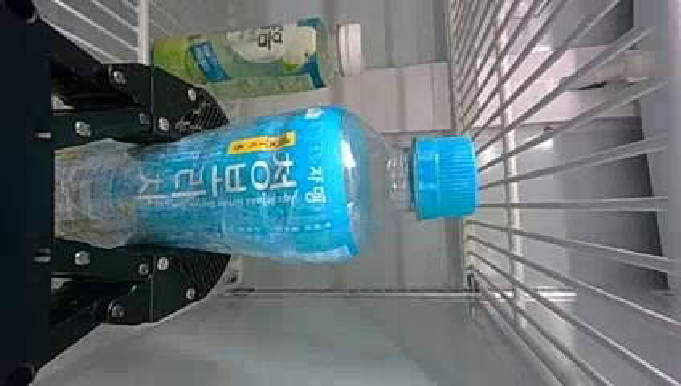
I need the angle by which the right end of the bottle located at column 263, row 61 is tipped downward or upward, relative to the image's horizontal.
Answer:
upward by 5°
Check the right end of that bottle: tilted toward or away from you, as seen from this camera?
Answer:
toward me
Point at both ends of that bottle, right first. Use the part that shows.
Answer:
column 361, row 53 and column 155, row 71
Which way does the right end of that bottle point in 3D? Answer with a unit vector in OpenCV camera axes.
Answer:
[0.99, -0.04, -0.13]
